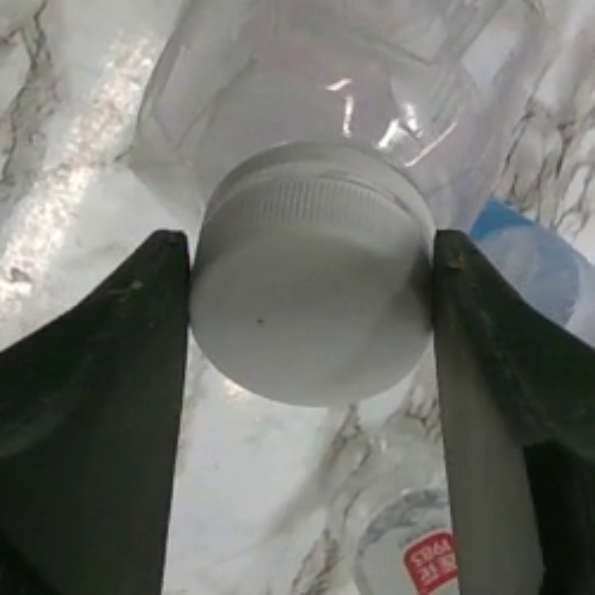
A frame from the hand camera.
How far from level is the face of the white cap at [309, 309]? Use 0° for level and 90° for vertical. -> 15 deg
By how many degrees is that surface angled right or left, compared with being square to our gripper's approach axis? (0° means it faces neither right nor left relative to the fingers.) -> right by 4 deg
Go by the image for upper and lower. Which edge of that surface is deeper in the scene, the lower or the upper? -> lower
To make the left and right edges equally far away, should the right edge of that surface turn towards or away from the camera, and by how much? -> turn it towards the camera by 2 deg
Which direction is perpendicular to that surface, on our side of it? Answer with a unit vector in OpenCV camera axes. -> x=0.02, y=0.61, z=-0.79
